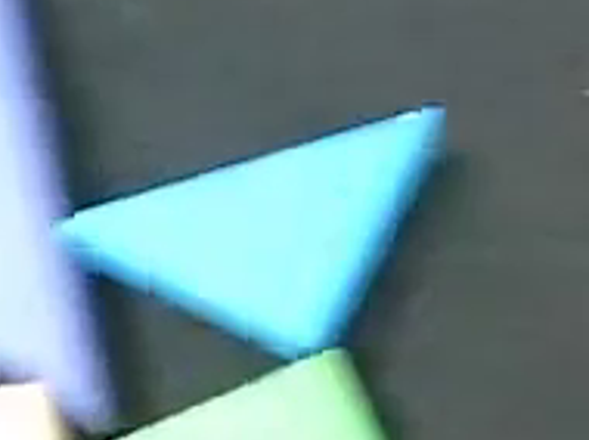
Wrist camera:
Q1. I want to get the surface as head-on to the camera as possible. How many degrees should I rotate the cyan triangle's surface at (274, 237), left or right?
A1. turn it 8° right

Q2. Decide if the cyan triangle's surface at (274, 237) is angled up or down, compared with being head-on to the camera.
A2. up

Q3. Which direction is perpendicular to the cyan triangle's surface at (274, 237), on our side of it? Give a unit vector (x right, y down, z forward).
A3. [-0.12, -0.33, -0.94]

